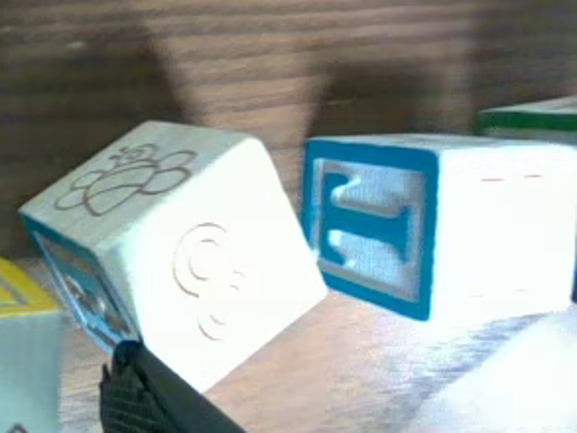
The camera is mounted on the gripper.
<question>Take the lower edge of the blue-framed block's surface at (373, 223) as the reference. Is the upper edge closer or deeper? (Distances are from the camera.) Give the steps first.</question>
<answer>Normal (right, down, forward): (-0.77, 0.10, -0.63)
Result: closer</answer>
